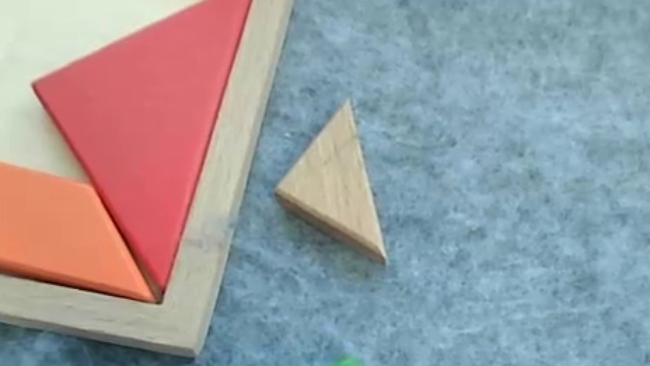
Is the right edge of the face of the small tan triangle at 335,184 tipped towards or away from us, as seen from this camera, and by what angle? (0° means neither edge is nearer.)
2 degrees towards.

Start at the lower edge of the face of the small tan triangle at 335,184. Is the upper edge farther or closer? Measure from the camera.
Farther.

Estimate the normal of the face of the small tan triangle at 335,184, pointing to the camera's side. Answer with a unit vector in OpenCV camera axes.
x=-0.04, y=-0.46, z=-0.89

